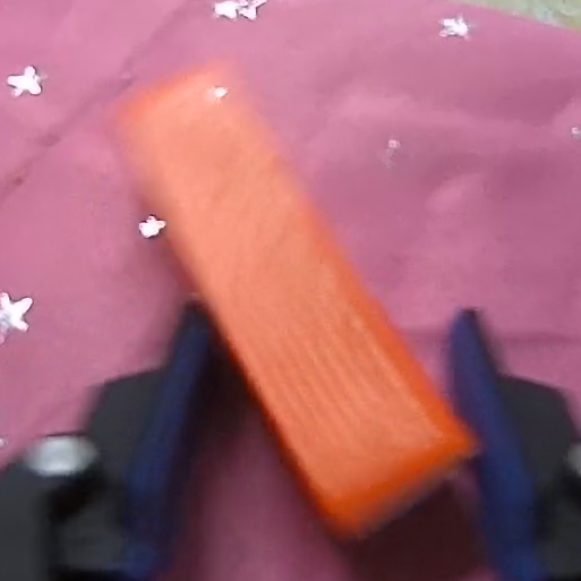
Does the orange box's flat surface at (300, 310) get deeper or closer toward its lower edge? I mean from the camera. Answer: closer
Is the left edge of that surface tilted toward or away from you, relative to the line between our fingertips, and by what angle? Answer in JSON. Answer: {"direction": "away", "degrees": 2}
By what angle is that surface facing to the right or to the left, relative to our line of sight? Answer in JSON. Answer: {"direction": "left", "degrees": 4}
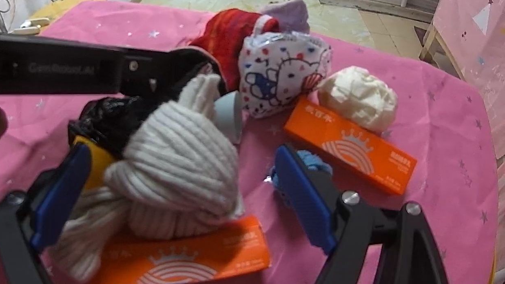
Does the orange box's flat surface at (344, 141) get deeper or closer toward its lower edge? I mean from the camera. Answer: closer
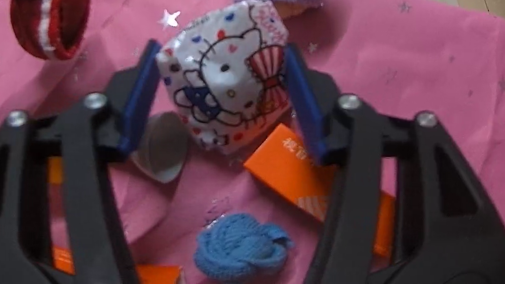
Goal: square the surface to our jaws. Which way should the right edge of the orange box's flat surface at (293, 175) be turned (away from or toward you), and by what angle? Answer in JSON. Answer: {"turn": "away", "degrees": 9}
